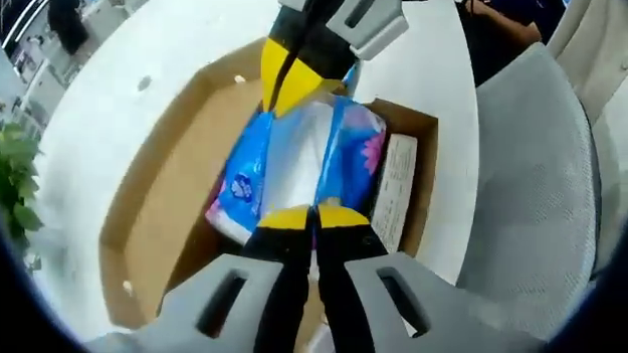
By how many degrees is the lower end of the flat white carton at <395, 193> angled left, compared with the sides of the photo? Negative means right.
11
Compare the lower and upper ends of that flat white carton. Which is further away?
the upper end
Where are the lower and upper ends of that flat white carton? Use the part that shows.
<381, 251> and <403, 134>
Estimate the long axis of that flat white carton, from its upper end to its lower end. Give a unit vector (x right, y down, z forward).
[-0.31, 0.92, -0.26]
